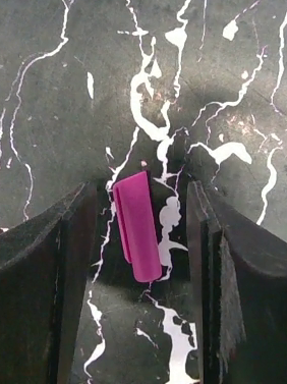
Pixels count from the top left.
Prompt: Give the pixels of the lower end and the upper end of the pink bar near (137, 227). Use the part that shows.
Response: (146, 282) and (128, 174)

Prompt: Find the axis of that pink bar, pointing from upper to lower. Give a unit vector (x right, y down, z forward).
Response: (0.16, 0.98, 0.12)

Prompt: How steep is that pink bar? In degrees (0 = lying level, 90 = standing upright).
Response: 1°

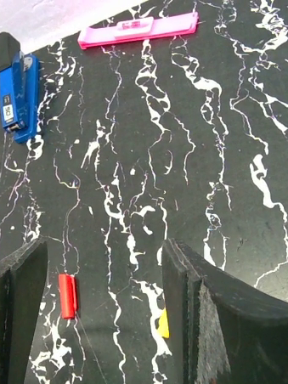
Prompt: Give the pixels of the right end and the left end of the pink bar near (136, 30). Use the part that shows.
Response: (197, 21) and (78, 39)

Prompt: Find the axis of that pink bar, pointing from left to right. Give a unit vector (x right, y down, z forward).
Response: (0.93, 0.06, -0.35)

